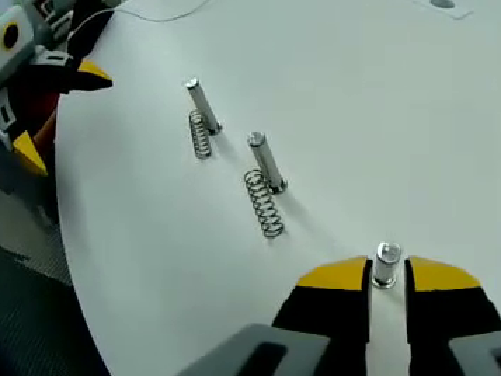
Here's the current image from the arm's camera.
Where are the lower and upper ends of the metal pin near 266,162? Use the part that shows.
280,192 and 253,131
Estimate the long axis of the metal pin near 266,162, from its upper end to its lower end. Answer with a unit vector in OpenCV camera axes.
[0.30, 0.49, 0.82]
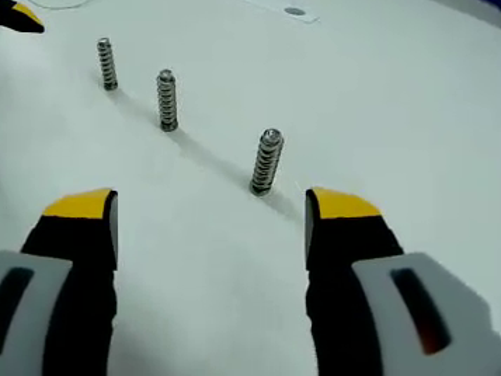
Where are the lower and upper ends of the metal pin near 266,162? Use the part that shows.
258,195 and 274,128
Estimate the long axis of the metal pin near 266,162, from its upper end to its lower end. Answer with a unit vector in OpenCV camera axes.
[-0.12, 0.59, 0.80]
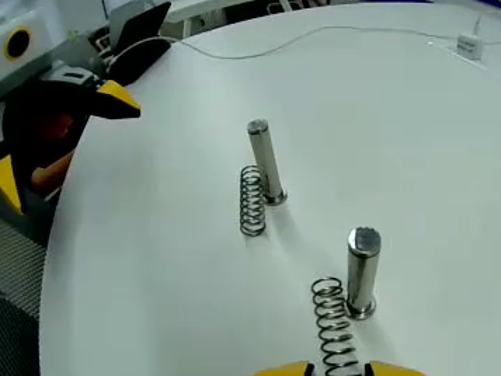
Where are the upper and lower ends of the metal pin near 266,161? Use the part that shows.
255,119 and 278,203
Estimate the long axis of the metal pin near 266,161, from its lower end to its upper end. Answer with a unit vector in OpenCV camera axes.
[-0.26, -0.70, -0.67]
